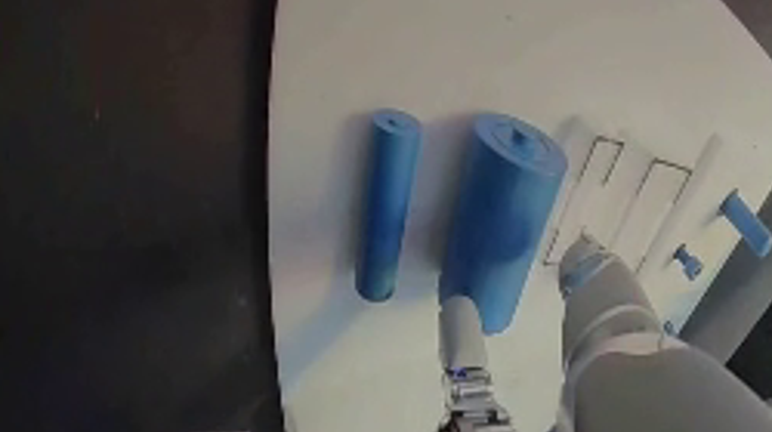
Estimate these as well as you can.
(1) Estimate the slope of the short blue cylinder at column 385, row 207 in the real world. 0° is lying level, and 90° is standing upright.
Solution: 0°.
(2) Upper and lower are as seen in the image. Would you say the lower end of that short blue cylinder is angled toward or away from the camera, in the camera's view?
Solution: Away.
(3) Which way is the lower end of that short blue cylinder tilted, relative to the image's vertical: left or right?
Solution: Left.
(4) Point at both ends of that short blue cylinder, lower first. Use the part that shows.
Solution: column 373, row 301 and column 401, row 112
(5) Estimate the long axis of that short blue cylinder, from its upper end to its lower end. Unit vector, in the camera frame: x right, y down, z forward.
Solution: x=-0.15, y=0.84, z=0.52
